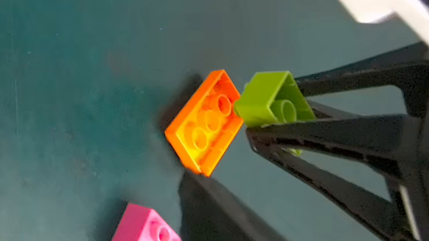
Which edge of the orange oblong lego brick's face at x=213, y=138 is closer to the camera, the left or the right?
The left edge
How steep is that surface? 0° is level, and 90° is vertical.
5 degrees
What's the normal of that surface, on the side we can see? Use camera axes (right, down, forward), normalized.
(0.75, 0.01, -0.66)
